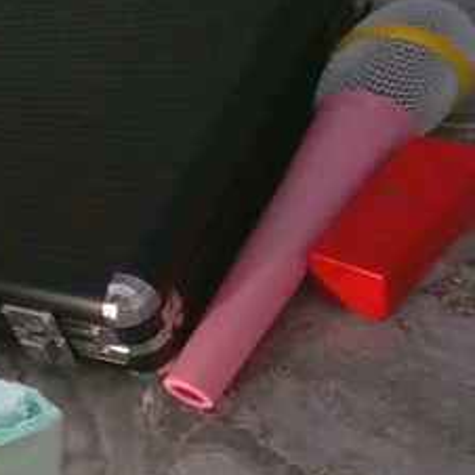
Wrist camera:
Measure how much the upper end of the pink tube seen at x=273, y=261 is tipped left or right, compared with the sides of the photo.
32 deg right
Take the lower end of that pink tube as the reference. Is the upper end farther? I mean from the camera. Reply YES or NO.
YES
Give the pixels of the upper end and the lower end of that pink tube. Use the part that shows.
x=376, y=95 and x=186, y=402
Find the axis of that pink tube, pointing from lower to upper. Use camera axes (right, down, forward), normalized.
x=0.43, y=-0.82, z=0.38
